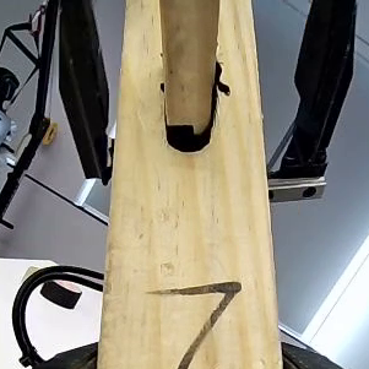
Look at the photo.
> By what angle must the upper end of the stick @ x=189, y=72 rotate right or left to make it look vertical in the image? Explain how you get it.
Ends: upper x=189, y=0; lower x=188, y=134
Result: 0 degrees
